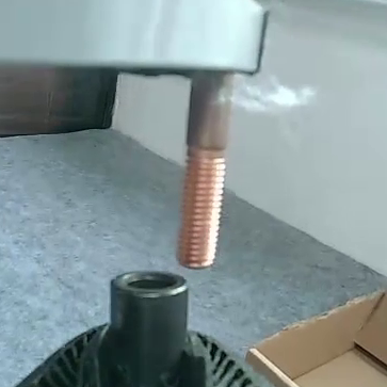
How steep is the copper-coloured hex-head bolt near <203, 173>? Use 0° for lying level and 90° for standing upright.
69°
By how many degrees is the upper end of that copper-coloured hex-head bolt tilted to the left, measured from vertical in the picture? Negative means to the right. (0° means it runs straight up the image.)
-4
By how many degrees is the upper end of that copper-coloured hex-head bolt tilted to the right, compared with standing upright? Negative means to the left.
-8
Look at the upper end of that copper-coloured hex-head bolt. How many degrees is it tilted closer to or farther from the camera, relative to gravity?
19° farther
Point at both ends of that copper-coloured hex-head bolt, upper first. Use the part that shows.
<210, 72> and <196, 268>
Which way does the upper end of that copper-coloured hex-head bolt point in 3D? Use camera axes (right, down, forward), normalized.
[0.07, -1.00, -0.03]
